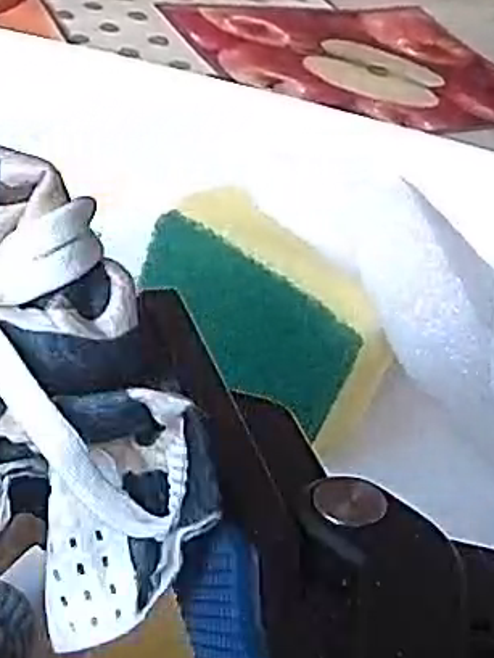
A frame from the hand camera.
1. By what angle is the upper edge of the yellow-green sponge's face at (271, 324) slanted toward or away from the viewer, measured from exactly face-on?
18 deg toward
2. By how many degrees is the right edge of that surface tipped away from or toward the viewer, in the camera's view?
37 deg toward
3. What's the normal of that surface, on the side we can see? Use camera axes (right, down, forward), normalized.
(-0.60, 0.25, -0.76)
